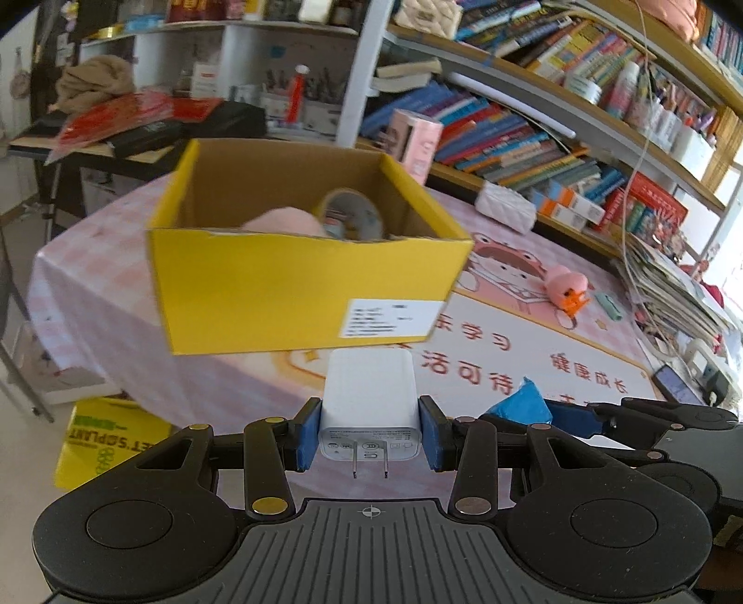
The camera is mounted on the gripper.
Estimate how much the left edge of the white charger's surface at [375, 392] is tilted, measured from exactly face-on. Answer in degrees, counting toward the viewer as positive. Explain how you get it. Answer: Normal (right, down, forward): (-0.03, -0.82, -0.57)
Result: -2
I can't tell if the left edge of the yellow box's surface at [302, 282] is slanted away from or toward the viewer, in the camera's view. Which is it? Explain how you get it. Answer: Normal (right, down, forward): (0.29, 0.67, -0.68)
Result: toward
